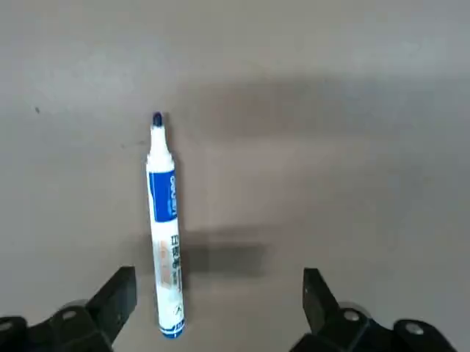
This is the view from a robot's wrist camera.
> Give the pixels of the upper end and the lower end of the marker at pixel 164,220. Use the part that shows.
156,112 and 172,338
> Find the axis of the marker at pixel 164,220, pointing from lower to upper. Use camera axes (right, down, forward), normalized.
x=0.00, y=-0.97, z=-0.24
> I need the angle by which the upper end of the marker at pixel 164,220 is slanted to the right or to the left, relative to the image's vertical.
4° to the left
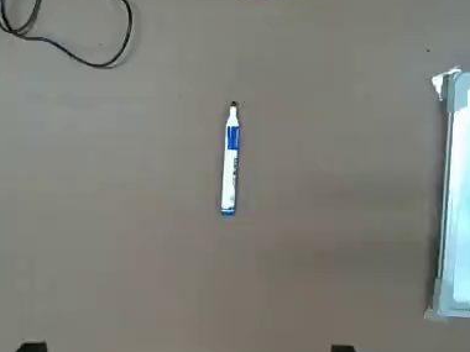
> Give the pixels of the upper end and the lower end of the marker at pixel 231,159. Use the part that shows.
234,102 and 227,215
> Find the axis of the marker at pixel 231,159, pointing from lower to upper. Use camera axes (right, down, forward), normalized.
x=0.06, y=-1.00, z=-0.05
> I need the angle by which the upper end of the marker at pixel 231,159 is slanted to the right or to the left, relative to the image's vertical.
3° to the right
